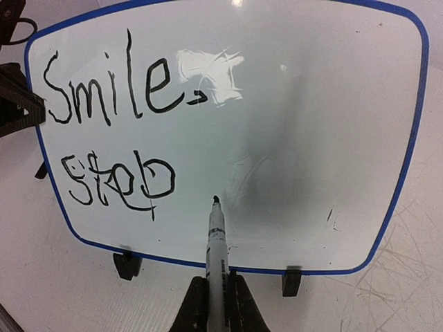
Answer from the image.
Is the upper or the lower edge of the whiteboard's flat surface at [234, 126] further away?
the lower edge
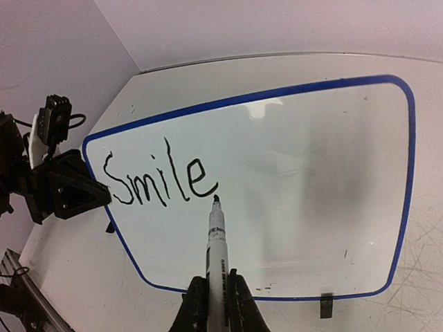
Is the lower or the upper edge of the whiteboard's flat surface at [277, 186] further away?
the lower edge
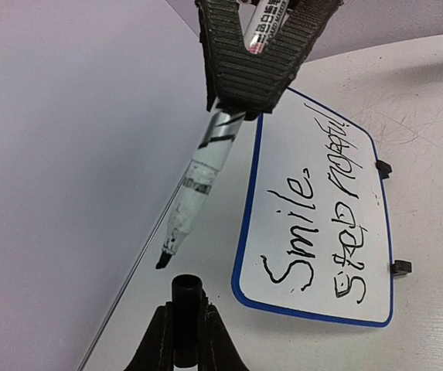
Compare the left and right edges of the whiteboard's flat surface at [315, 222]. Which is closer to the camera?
the left edge
